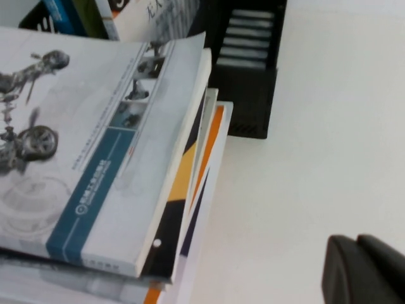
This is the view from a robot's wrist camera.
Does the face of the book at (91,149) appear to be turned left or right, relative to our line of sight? Left
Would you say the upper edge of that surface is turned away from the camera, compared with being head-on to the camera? Yes
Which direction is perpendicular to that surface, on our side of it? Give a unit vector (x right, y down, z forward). x=-0.10, y=-0.60, z=-0.79
